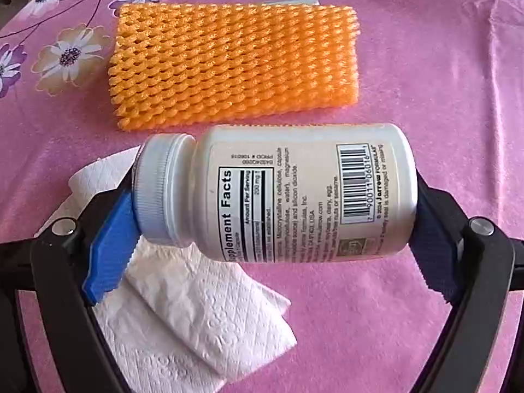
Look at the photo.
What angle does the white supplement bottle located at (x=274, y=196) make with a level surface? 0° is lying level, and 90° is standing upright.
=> 1 degree
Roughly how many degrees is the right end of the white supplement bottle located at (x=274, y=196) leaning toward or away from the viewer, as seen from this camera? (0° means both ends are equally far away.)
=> 4 degrees toward
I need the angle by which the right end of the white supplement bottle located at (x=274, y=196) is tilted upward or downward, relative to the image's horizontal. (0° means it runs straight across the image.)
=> 4 degrees down
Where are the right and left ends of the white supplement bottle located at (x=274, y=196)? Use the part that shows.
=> (x=418, y=197) and (x=132, y=179)
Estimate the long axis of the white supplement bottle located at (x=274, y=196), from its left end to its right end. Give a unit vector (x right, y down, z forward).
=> x=0.99, y=0.08, z=-0.10
